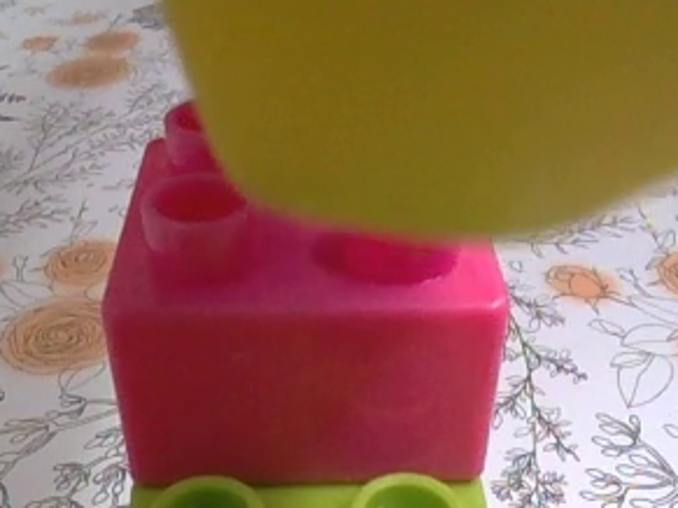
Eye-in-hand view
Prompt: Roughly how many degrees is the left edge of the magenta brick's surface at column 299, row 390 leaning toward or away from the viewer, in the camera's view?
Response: 0 deg

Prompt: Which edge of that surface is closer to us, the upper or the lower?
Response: upper

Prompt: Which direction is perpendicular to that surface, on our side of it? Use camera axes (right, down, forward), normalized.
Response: [0.04, 0.47, -0.88]

